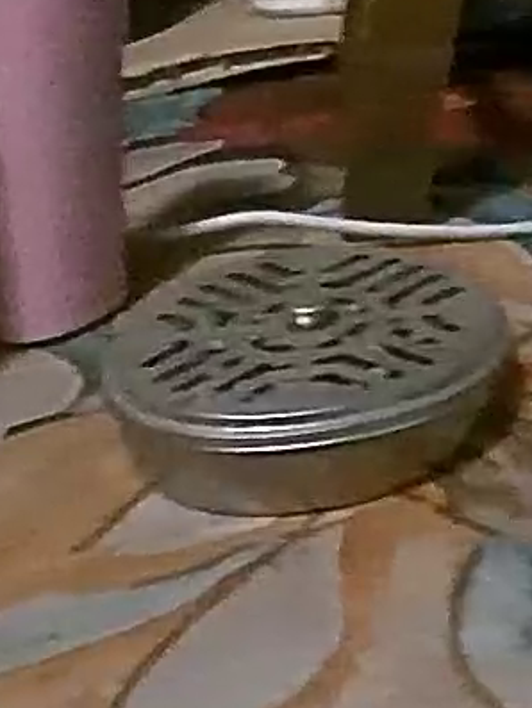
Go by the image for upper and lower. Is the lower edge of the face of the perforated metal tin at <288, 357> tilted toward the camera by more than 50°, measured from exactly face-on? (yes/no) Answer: Yes
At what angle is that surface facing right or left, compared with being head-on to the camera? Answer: 5° left
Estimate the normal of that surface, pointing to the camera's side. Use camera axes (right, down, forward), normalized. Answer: [-0.06, -0.86, -0.50]
